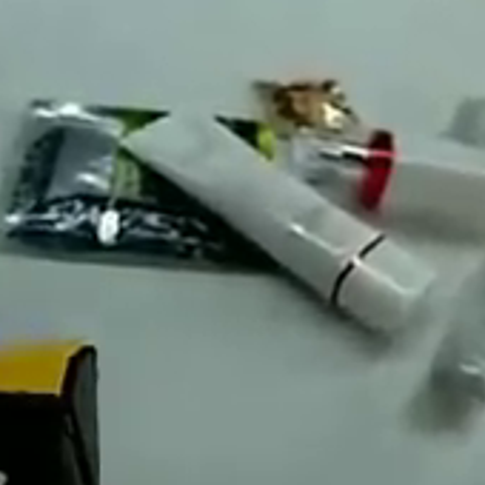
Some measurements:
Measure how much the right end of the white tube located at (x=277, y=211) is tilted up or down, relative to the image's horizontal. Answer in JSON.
{"direction": "down", "degrees": 37}
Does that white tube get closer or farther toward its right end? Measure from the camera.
Closer
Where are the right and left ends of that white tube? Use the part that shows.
(x=414, y=308) and (x=146, y=107)
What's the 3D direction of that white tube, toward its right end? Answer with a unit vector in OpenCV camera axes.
(0.68, 0.55, -0.49)
